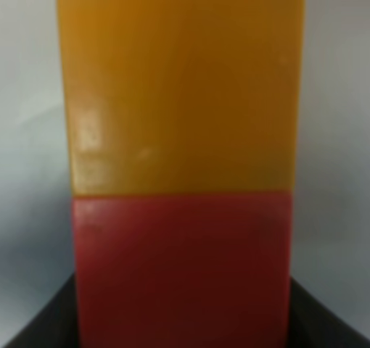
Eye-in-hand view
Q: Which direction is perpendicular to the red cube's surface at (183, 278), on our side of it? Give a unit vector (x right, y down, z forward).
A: [0.10, 0.28, -0.96]
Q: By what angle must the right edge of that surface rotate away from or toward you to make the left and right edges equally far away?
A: turn it toward me by 6°
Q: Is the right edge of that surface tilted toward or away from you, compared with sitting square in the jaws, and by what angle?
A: 0°
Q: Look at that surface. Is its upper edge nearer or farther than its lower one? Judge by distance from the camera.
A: nearer
